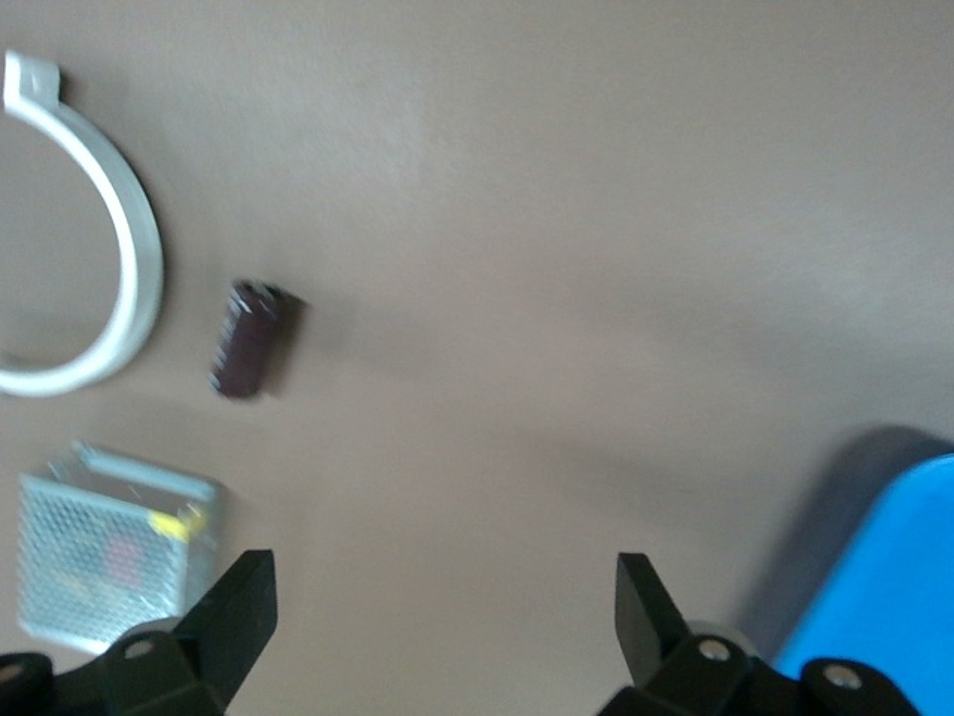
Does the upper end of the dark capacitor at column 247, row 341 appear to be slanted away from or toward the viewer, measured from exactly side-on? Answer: toward
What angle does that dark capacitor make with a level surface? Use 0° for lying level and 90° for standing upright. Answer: 5 deg
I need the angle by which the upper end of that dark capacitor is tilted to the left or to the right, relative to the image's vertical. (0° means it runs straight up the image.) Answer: 18 deg right
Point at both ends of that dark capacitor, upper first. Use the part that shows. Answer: column 265, row 284 and column 229, row 398
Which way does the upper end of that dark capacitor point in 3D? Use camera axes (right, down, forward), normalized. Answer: (0.37, -0.91, -0.18)
